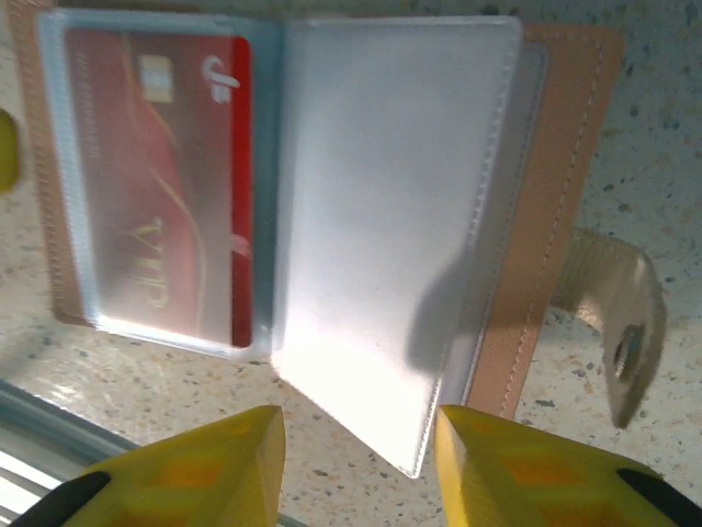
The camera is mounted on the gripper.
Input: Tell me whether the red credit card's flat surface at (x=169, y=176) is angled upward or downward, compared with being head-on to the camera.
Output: Downward.
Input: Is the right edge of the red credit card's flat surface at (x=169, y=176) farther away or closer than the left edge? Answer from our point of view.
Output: Closer.
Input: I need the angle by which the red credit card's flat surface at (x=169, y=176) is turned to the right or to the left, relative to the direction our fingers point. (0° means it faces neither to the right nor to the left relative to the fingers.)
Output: To the left by 14 degrees.
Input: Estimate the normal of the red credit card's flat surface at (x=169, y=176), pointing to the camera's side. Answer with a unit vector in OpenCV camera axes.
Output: [-0.24, 0.30, -0.92]
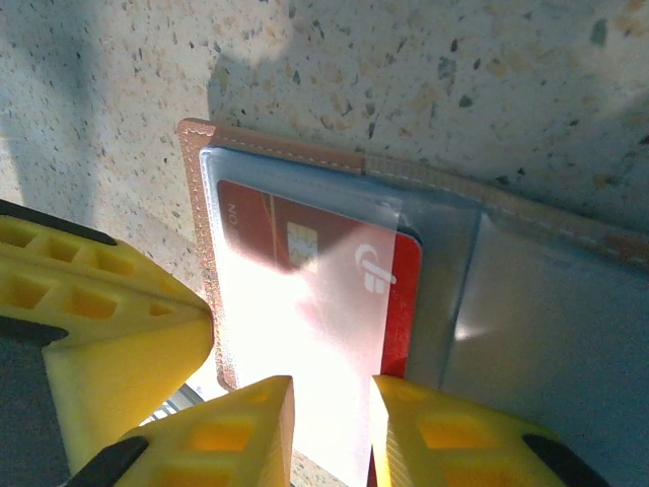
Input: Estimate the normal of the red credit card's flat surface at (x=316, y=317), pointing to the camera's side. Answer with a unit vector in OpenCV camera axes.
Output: [-0.62, 0.38, -0.69]
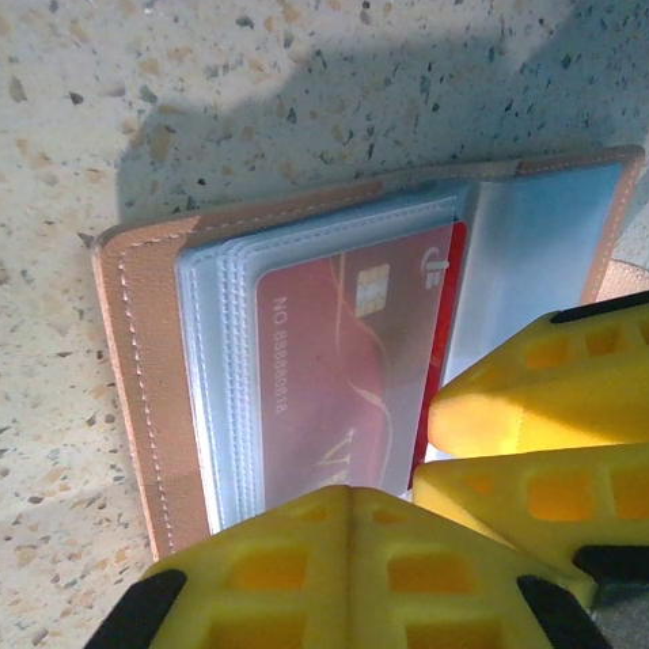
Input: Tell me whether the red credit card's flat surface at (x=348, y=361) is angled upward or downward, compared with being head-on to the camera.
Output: Downward.
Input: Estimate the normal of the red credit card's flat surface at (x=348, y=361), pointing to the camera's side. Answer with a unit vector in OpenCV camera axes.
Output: [0.58, 0.41, -0.70]
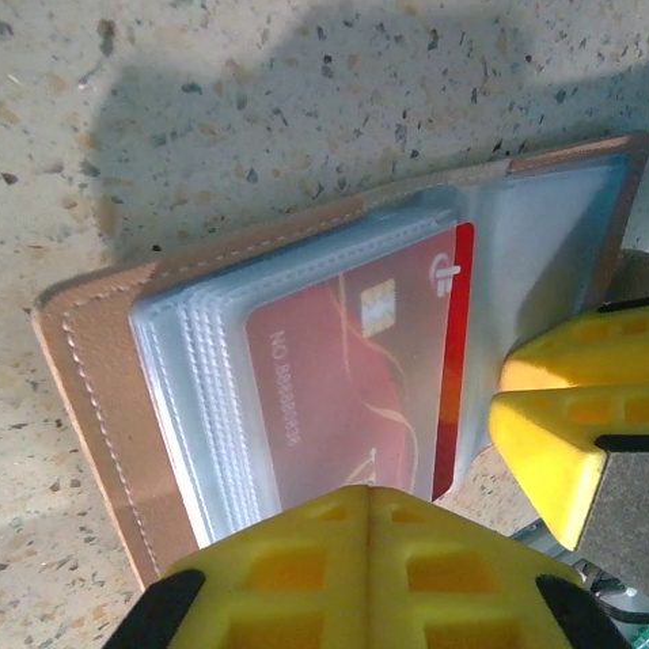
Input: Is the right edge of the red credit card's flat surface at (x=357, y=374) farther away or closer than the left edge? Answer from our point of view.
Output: Farther away.
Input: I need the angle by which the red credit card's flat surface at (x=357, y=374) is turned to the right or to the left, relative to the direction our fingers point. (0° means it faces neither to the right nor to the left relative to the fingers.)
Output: To the right by 45 degrees.
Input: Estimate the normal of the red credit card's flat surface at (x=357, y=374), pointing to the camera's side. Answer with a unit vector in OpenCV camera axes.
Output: [0.65, 0.35, -0.68]
